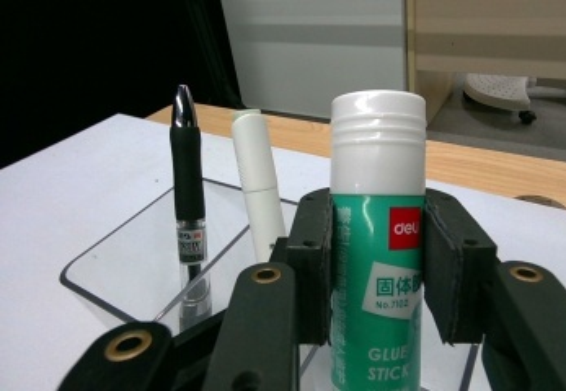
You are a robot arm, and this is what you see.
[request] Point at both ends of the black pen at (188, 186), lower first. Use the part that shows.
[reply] (194, 284) and (182, 85)
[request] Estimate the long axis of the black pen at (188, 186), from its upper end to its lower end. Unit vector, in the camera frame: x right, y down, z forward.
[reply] [0.00, 0.98, 0.22]
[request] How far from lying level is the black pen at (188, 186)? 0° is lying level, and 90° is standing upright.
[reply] 64 degrees
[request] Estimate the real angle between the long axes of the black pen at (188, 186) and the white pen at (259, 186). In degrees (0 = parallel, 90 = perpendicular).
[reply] 13 degrees
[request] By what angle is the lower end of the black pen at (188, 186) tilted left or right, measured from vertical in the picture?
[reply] 3 degrees right
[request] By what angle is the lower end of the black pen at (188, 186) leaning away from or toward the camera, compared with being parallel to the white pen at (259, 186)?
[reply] 11 degrees away from the camera
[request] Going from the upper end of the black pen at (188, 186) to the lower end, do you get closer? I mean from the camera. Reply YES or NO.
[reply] NO
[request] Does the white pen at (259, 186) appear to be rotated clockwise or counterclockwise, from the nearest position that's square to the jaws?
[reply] counterclockwise
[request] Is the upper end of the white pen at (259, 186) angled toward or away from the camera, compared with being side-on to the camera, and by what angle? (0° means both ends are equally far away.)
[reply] 1 degree toward the camera
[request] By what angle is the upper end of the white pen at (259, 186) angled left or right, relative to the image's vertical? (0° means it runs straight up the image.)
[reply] 9 degrees left
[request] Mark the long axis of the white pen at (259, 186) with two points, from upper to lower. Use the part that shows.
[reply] (247, 110) and (271, 260)
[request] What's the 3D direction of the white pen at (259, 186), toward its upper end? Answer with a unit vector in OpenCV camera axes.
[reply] [-0.16, -0.99, -0.06]
